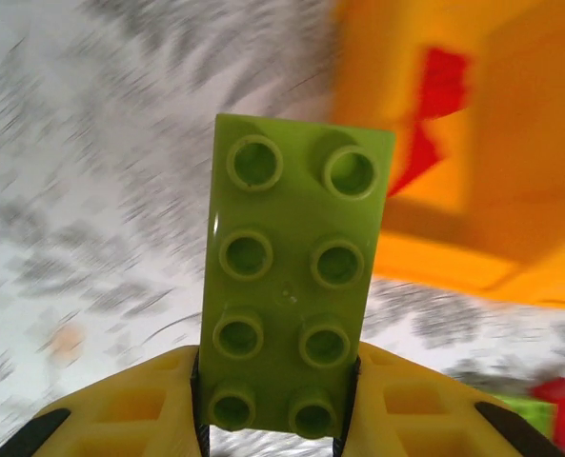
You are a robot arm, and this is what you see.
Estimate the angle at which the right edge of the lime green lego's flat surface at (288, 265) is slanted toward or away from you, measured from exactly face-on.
Away by 2 degrees.

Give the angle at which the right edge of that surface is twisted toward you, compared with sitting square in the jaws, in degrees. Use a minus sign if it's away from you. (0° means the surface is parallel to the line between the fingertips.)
1

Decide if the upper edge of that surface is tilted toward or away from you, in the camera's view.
Toward.

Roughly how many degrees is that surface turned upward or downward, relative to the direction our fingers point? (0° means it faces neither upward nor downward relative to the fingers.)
Up by 14 degrees.

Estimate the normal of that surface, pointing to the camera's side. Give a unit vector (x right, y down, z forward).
[0.03, 0.20, -0.98]

